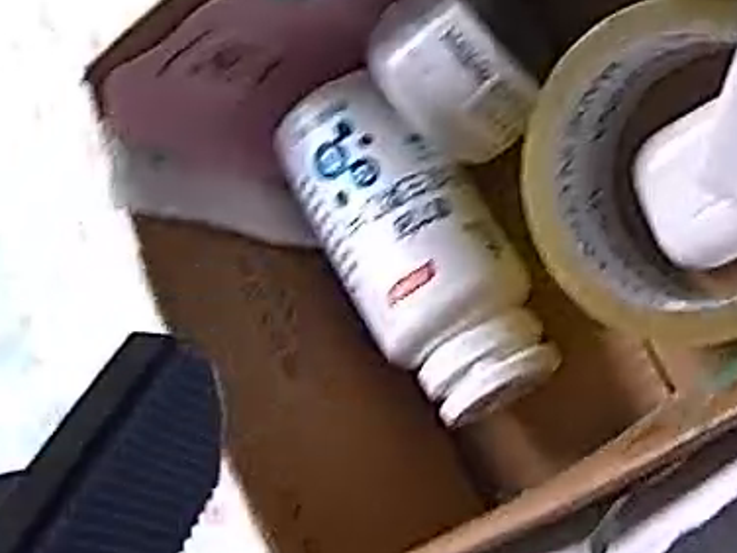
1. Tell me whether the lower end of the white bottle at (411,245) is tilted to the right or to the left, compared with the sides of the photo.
Right
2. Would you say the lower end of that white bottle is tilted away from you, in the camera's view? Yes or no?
No
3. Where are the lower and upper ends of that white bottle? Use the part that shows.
(507,401) and (321,87)
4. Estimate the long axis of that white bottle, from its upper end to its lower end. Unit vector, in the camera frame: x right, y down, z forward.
(0.48, 0.85, -0.22)
